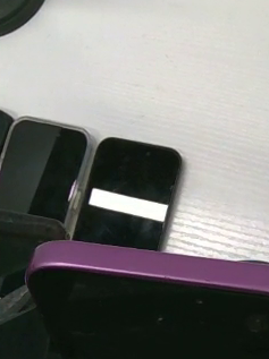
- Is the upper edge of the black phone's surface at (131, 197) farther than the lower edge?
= Yes.
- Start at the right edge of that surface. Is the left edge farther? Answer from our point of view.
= Yes.
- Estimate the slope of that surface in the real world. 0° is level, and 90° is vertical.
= 1°.
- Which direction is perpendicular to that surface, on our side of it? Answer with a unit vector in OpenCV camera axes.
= (-0.29, -0.24, -0.93)
